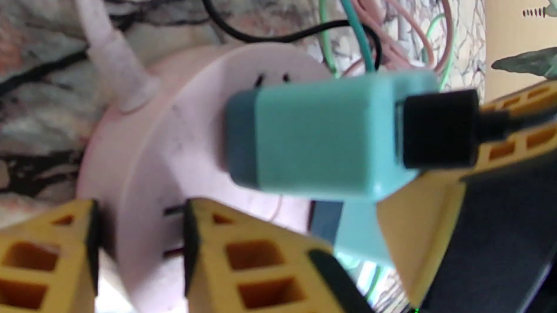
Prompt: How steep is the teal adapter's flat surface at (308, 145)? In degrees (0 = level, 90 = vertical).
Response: 88 degrees

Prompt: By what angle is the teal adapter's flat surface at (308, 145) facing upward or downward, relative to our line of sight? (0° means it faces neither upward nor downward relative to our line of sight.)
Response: 14 degrees down

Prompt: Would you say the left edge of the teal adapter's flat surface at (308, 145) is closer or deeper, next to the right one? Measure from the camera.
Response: Deeper

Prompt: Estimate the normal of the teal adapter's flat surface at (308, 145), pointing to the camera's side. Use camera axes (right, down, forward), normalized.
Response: x=-0.63, y=0.20, z=-0.75

